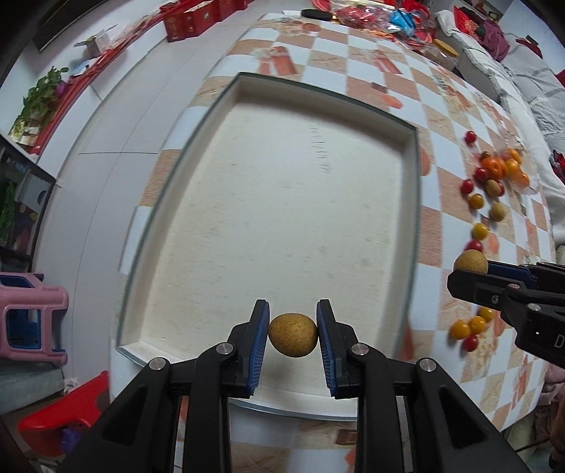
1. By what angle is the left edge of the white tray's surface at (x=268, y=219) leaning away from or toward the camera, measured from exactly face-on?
Toward the camera by 1 deg.
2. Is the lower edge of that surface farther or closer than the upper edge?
Closer.
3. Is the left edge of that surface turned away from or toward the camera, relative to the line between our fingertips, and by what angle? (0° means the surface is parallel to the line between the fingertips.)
Toward the camera by 6 deg.
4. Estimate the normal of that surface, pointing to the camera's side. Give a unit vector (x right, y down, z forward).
x=0.07, y=-0.26, z=-0.96
